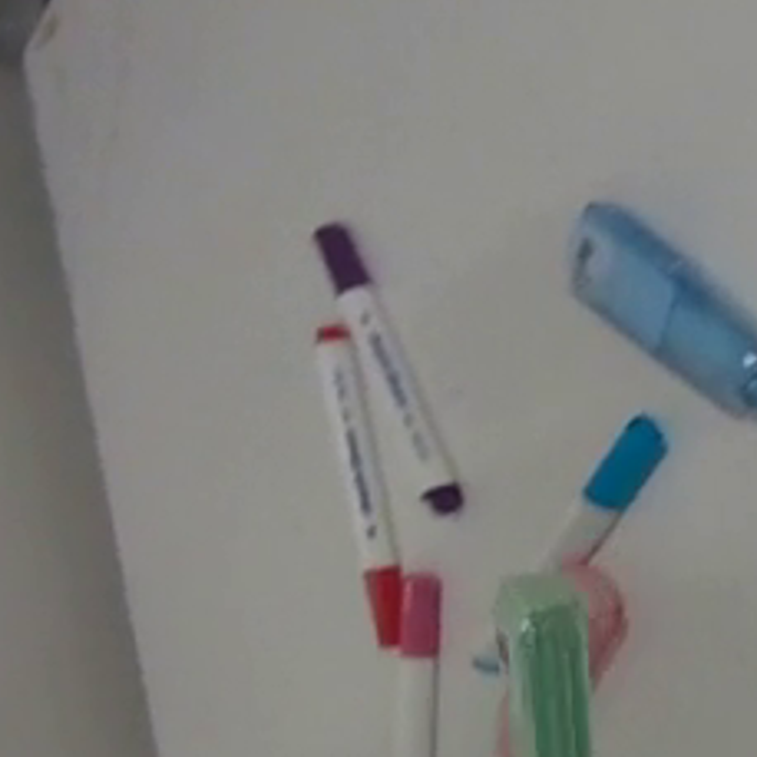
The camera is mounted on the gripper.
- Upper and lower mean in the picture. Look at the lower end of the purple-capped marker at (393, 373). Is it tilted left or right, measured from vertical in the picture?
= Right
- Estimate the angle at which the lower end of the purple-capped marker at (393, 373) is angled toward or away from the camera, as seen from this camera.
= 37 deg toward
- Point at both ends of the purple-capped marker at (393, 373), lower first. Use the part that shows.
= (457, 511) and (324, 225)
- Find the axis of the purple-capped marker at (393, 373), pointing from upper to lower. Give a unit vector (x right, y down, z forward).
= (0.32, 0.74, -0.60)
